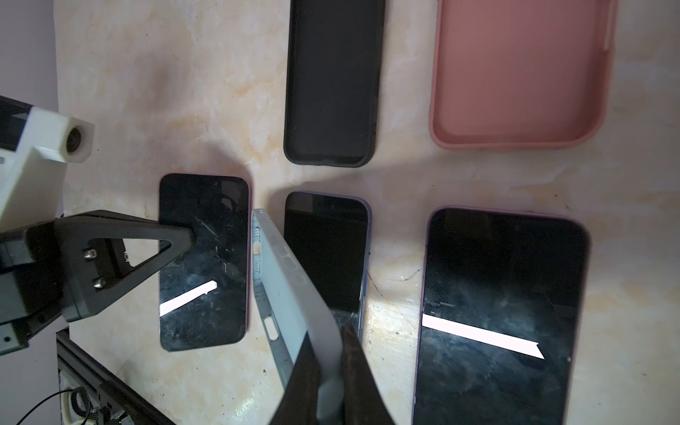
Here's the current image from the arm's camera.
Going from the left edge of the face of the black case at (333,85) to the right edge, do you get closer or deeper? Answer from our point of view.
Closer
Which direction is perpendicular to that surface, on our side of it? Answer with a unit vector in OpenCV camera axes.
[-0.43, 0.08, -0.90]
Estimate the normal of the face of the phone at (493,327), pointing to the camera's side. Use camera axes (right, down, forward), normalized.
[-0.45, 0.10, -0.89]
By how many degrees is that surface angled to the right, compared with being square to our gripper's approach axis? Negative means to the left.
-32
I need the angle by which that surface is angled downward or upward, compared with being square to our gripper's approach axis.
Up by 23 degrees
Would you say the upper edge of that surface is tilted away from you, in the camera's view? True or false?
False
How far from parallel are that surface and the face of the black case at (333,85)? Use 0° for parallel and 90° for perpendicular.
2 degrees
